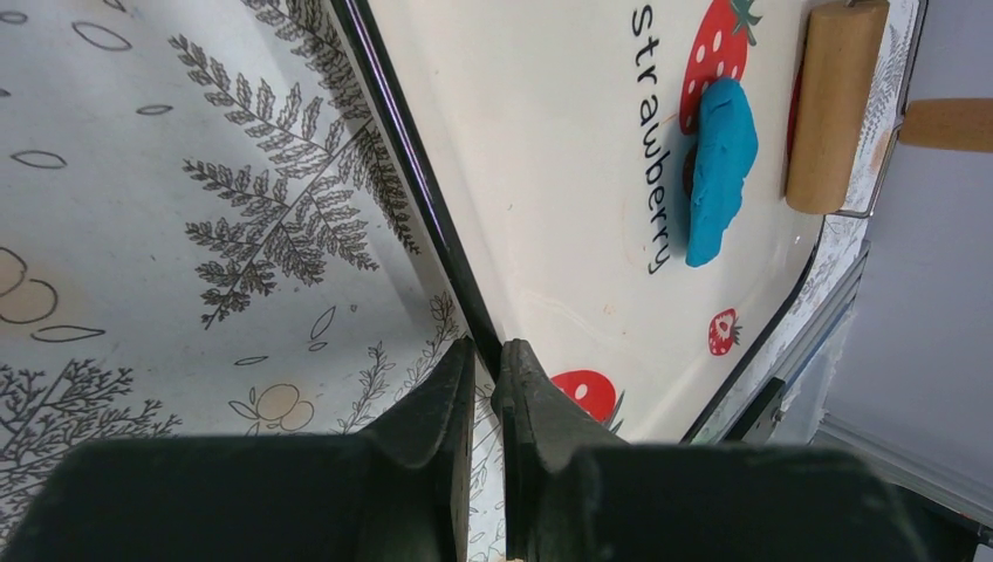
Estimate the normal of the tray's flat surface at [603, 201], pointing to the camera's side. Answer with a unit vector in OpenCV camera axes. (0.66, 0.32, -0.68)
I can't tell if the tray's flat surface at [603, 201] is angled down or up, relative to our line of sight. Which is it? down
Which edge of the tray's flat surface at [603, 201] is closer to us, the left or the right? the left edge
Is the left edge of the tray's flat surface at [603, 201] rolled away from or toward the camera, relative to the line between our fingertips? toward the camera
